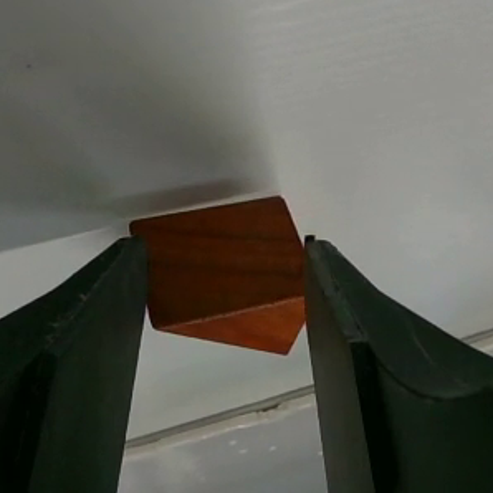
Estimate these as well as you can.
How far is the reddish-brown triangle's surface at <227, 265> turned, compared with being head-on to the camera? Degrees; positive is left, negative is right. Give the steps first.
Normal (right, down, forward): [0.10, -0.46, -0.88]
Result: -5
